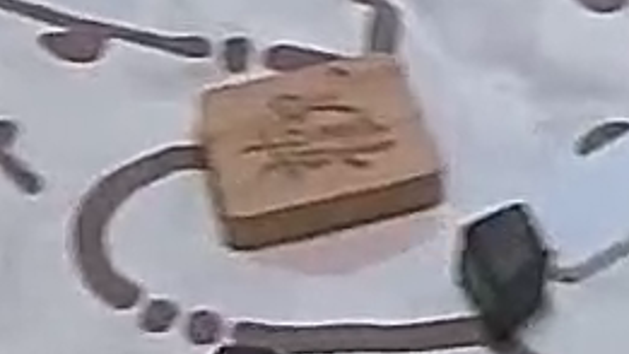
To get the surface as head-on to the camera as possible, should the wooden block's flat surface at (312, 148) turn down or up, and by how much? turn it down by 45°
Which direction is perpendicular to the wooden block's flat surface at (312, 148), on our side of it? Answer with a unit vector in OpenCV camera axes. [-0.11, -0.69, -0.71]
